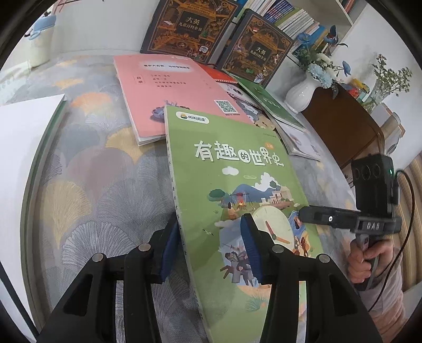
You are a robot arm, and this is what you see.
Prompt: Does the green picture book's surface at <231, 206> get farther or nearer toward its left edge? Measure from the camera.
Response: nearer

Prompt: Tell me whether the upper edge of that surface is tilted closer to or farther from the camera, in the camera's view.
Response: farther

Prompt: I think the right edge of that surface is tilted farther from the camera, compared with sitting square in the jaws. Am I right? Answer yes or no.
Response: yes

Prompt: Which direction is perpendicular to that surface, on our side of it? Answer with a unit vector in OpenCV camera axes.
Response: x=0.43, y=-0.48, z=-0.77

